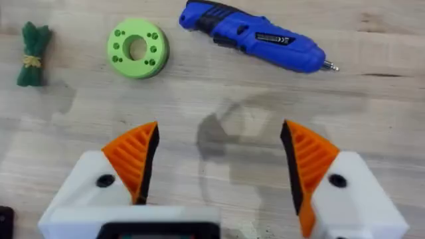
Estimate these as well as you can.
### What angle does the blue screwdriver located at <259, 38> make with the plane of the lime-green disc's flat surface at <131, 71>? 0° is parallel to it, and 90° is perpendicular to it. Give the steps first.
Ends: right <339, 68>; left <182, 9>
Axis, left to right (right, down, forward): [0.90, 0.40, -0.15]
Other normal: [-0.13, 0.05, -0.99]
Result: 3 deg.

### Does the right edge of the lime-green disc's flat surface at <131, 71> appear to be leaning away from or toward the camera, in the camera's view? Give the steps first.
Normal (right, down, forward): [-0.13, 0.05, -0.99]
Result: Toward the camera.

